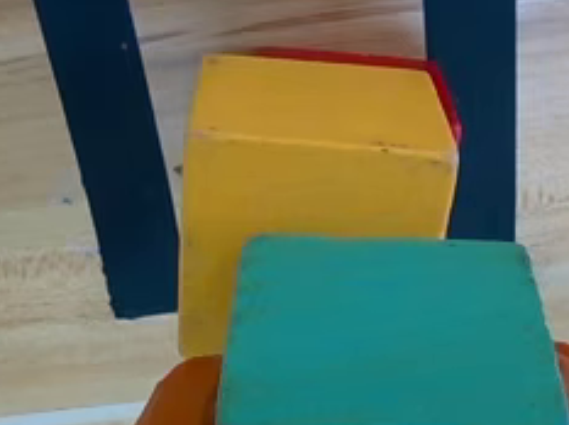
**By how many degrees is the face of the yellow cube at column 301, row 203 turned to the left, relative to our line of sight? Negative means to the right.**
0

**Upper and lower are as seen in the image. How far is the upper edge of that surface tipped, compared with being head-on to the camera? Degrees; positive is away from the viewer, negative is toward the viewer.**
-25

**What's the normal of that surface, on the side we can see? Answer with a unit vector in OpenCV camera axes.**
x=-0.01, y=0.42, z=-0.91

